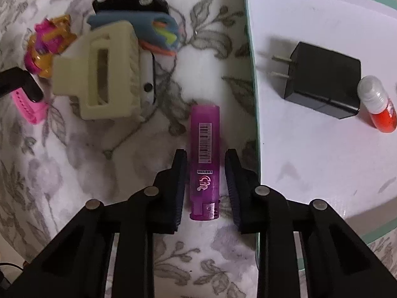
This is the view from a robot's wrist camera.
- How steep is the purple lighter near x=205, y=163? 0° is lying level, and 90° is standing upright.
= 1°
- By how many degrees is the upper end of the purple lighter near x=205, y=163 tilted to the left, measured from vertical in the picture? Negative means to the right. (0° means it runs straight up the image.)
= 1
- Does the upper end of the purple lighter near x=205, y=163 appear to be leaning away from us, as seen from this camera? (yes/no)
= No
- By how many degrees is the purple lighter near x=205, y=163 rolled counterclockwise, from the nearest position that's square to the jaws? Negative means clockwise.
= 1
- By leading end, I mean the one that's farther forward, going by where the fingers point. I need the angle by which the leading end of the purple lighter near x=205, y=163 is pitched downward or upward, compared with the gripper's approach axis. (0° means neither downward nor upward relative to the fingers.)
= Up by 67°
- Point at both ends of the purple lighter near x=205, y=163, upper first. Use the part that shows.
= x=204, y=105 and x=206, y=220
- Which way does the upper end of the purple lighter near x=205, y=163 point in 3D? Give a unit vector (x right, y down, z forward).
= x=-0.02, y=-1.00, z=-0.07
